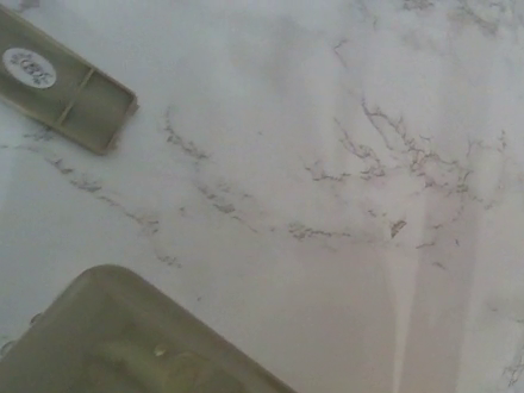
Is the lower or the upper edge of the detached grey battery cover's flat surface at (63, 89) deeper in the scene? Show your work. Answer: Normal (right, down, forward): x=0.53, y=-0.35, z=-0.77
Result: The upper edge.
